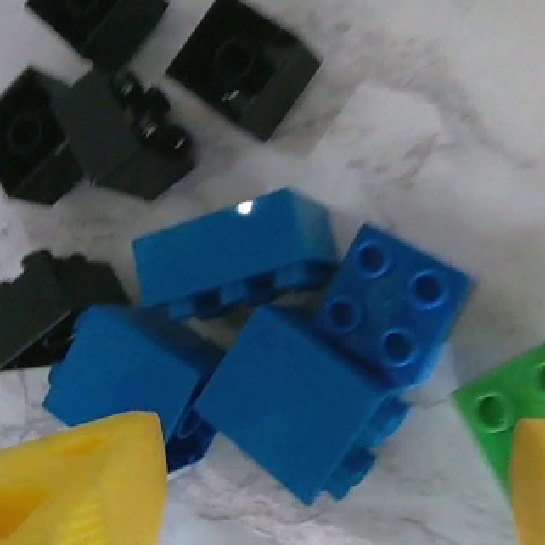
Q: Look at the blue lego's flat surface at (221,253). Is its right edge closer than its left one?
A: Yes.
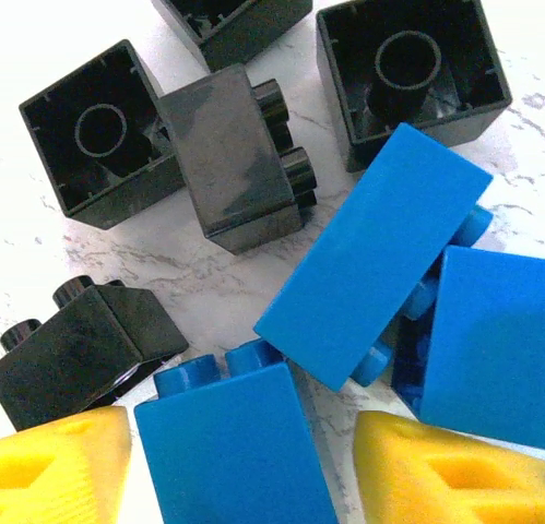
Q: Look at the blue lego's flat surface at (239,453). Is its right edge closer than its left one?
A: Yes.
